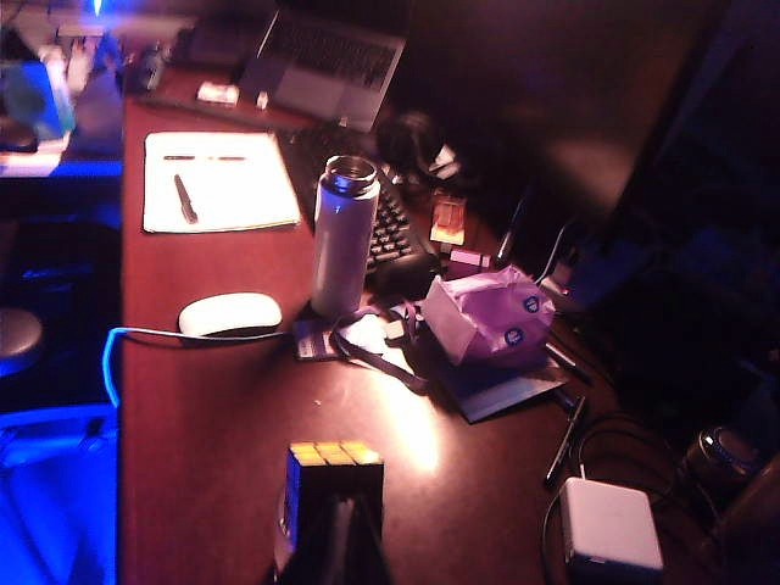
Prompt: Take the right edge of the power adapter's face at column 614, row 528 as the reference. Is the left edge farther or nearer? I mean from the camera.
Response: Nearer.

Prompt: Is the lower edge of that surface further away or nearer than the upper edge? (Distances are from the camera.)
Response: Nearer.

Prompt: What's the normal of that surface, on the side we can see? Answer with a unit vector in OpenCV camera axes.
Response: [0.13, -0.77, -0.63]

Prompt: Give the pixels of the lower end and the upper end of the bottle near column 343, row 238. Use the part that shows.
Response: column 334, row 318 and column 352, row 155

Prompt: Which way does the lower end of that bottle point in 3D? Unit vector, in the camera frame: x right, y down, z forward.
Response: [-0.15, 0.78, 0.61]

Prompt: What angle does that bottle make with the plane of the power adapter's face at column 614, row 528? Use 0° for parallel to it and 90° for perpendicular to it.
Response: 88 degrees.

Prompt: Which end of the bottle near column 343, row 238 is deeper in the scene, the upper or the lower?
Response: Lower.

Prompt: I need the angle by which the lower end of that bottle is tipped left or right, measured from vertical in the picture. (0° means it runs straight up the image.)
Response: Left by 6 degrees.

